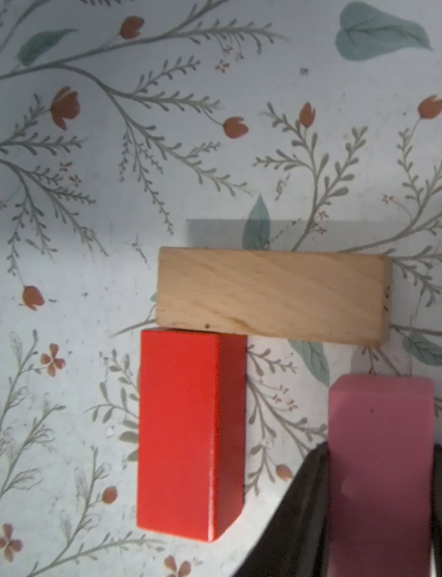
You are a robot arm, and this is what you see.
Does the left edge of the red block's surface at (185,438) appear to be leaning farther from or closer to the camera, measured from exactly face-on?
farther

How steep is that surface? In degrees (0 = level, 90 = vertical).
2 deg

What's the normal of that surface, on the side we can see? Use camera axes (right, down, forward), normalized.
(-0.60, 0.01, -0.80)

